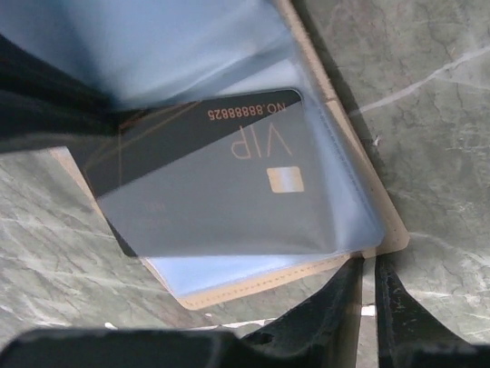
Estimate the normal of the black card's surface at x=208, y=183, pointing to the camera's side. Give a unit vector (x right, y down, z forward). [-0.36, 0.47, -0.80]
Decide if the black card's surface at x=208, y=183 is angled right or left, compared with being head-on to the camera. Left
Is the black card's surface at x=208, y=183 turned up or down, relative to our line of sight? Down
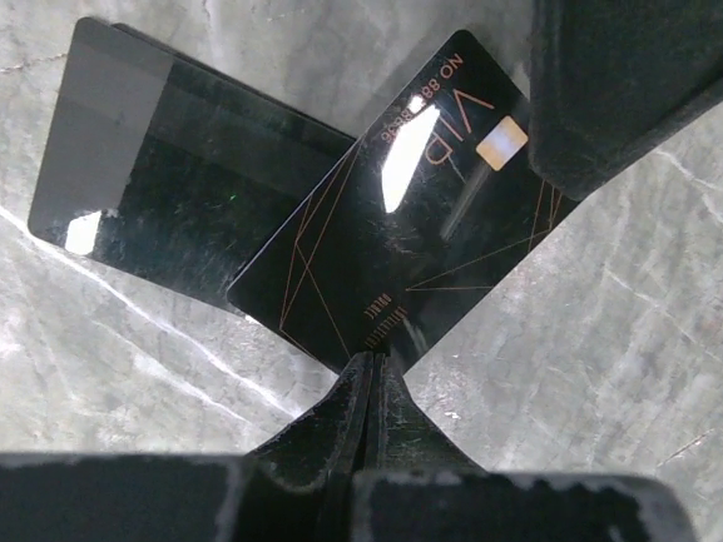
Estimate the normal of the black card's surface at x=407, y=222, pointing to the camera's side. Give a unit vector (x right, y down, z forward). [0.01, 0.33, -0.94]
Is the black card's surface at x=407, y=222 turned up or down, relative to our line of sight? Down
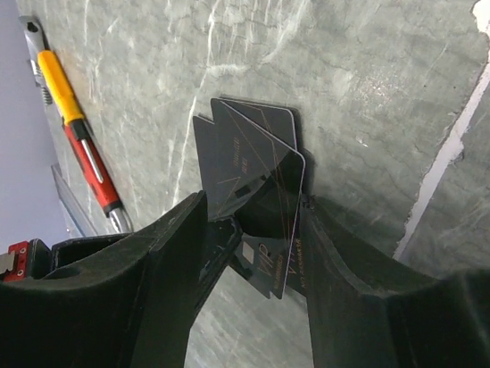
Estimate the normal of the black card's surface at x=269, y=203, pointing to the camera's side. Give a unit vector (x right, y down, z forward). [-0.77, 0.38, -0.52]
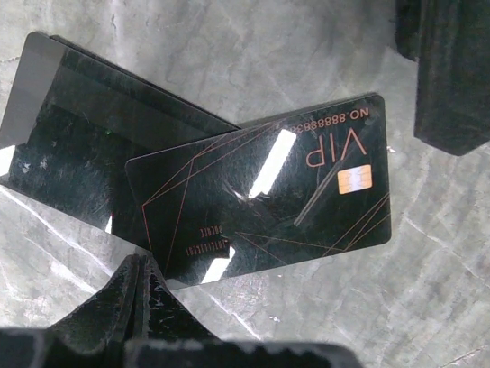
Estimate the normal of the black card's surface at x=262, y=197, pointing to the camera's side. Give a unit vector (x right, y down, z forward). [0.14, 0.30, -0.94]
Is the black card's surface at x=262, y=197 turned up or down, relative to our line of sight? Down
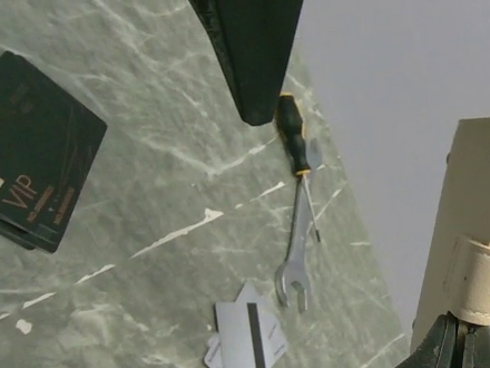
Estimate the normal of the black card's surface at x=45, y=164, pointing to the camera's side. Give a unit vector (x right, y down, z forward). [0.81, -0.27, -0.52]
